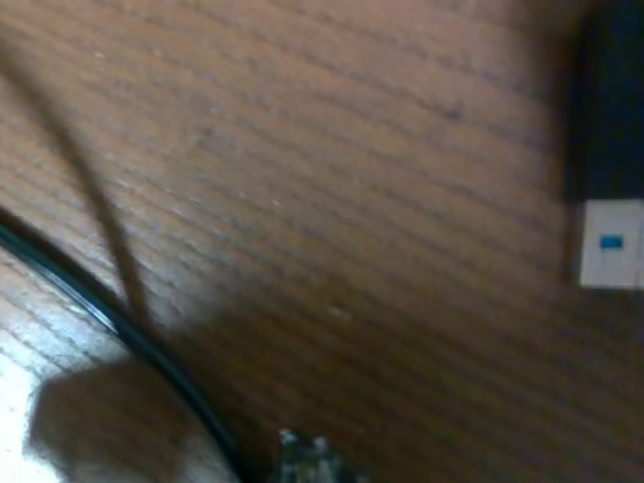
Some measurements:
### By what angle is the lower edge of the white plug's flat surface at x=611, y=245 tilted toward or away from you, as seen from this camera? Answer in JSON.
{"direction": "toward", "degrees": 2}

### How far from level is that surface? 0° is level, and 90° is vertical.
1 degree

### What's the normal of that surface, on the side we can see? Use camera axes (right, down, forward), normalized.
(0.07, -0.06, -1.00)

